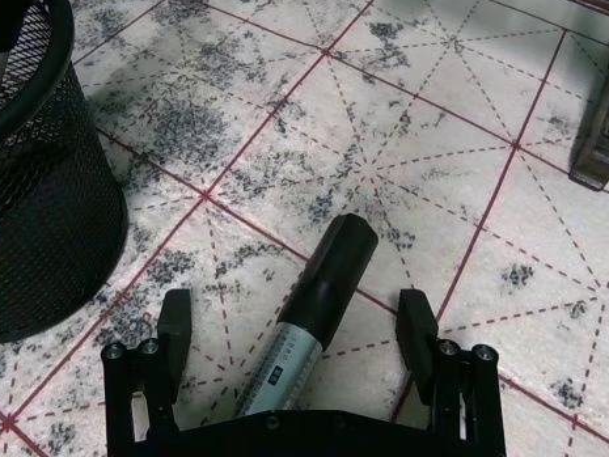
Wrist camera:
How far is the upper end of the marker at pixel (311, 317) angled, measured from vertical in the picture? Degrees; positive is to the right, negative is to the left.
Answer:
27
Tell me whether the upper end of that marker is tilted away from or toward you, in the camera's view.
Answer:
away
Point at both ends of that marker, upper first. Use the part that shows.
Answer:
(360, 218) and (255, 427)
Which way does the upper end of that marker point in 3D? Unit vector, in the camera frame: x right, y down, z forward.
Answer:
(0.45, -0.80, 0.40)
